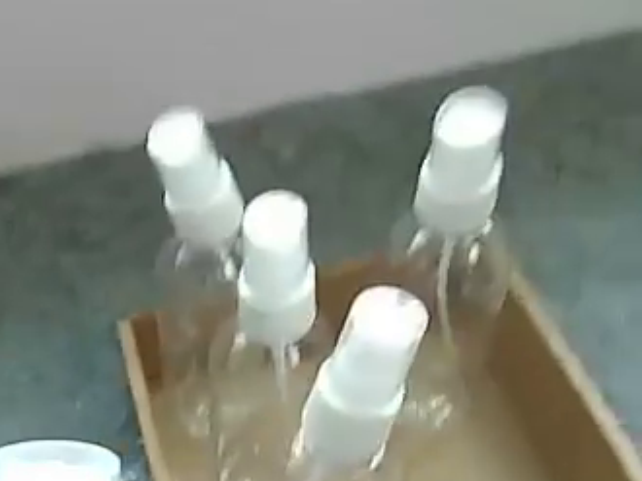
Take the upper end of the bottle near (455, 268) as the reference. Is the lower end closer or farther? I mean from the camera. Farther.
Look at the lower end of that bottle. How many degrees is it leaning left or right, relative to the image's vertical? 3° left.
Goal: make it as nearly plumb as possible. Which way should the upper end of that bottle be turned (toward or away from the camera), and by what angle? Turn it 10° away from the camera.
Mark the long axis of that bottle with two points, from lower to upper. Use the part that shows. (447, 439) and (463, 88)
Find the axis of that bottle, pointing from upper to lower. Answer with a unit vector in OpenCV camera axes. x=0.11, y=0.60, z=0.79
